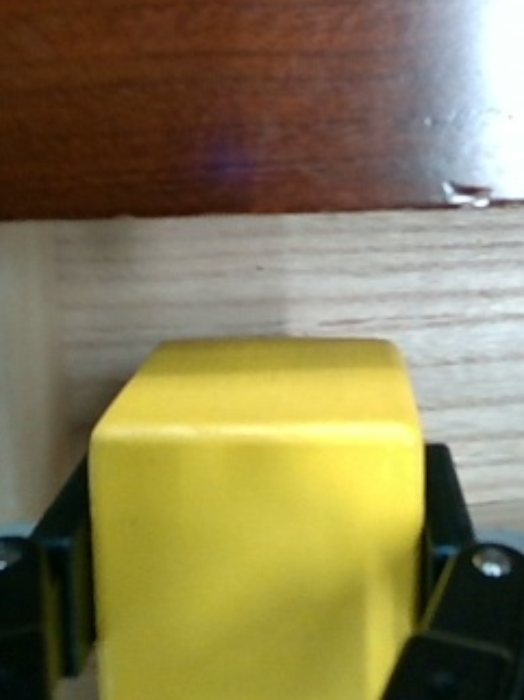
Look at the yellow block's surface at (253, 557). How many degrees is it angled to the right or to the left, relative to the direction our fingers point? 1 degree right
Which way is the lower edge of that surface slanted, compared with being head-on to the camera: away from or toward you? away
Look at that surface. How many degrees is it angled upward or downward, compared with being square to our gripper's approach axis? 2 degrees up
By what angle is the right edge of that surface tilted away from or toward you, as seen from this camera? 3 degrees toward
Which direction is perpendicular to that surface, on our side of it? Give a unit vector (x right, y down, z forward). x=-0.05, y=0.28, z=-0.96
